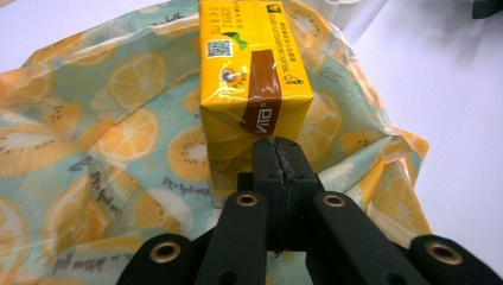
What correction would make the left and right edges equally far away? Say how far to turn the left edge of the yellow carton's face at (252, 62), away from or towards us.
Turn it 7 degrees away from us.
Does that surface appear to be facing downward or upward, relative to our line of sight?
Upward.
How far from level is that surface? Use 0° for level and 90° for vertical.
1 degree.
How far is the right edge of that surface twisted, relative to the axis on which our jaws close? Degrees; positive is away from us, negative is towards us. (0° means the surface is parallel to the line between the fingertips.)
5
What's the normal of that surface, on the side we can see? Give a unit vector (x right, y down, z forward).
[0.08, -0.51, -0.86]
